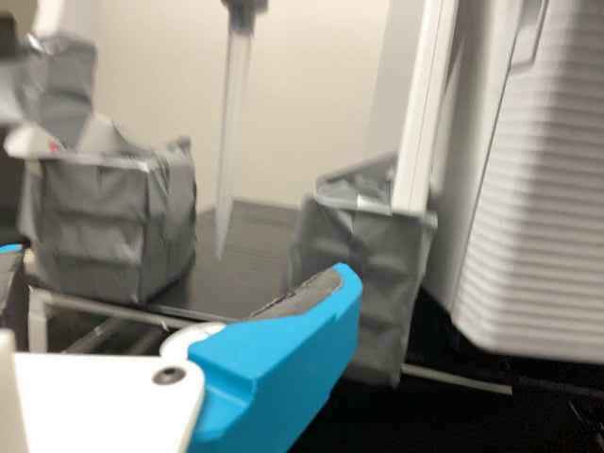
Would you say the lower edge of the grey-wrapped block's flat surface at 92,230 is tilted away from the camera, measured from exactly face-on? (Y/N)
Y
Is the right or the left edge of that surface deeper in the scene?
The left edge
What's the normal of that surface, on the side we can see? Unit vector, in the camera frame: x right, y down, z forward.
[-0.16, 0.15, -0.98]
